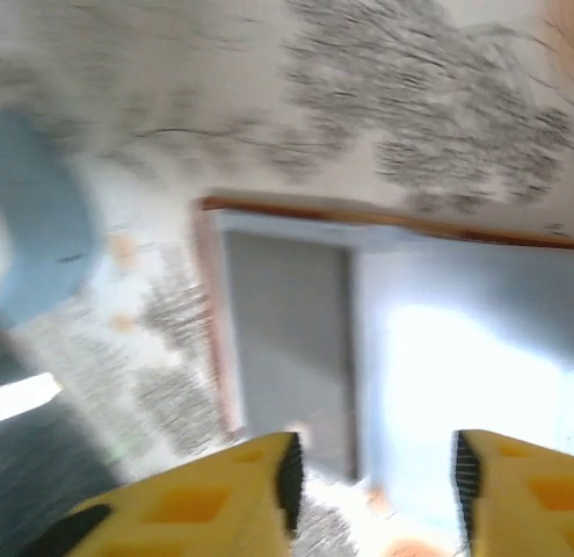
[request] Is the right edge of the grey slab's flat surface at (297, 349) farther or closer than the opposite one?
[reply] closer
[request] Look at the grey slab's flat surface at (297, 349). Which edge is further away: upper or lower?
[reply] the lower edge
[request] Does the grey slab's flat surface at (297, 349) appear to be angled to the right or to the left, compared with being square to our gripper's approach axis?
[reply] to the left
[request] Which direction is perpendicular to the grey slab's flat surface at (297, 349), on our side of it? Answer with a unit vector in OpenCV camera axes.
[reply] [-0.66, 0.28, -0.69]
